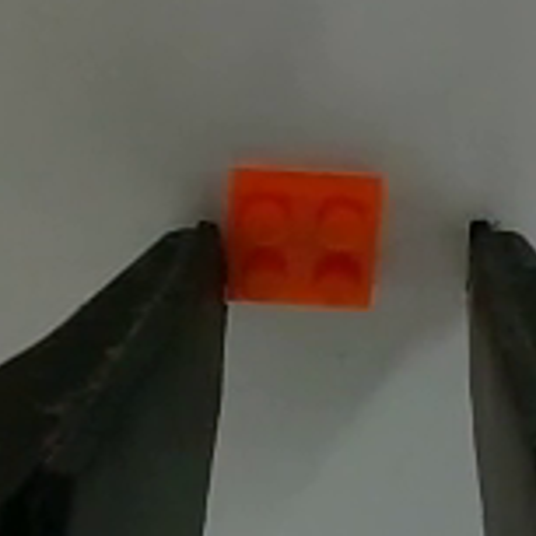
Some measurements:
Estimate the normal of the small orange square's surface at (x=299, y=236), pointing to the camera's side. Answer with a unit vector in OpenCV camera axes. (-0.09, 0.51, -0.85)
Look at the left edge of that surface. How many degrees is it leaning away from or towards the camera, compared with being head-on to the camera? Away by 4°.
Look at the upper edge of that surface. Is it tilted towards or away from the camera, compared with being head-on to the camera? Towards.
